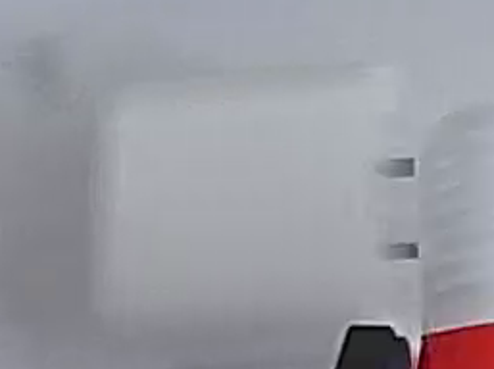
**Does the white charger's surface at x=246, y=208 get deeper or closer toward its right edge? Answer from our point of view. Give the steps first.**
Normal (right, down, forward): (-0.32, -0.23, -0.92)
Result: Closer.

